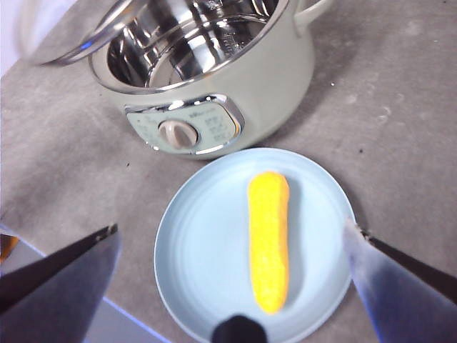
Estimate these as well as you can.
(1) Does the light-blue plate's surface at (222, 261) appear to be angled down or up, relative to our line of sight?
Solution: Up.
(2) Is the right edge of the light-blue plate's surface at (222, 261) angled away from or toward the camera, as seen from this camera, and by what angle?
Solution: 22 degrees toward.
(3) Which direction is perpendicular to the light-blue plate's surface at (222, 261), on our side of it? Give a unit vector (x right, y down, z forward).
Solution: x=-0.35, y=-0.49, z=-0.80
